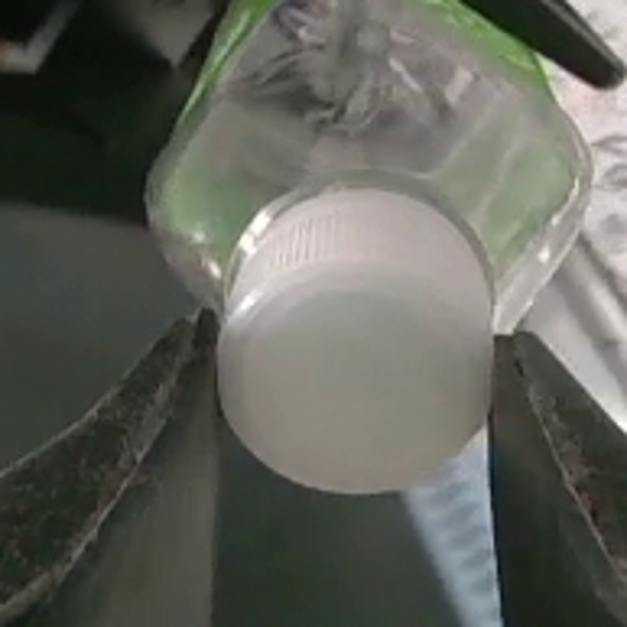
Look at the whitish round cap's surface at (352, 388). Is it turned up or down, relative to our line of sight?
down
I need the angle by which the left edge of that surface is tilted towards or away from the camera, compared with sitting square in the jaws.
towards by 2°
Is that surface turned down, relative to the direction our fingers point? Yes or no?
no
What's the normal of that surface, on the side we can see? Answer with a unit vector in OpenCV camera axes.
(-0.01, 0.47, -0.88)
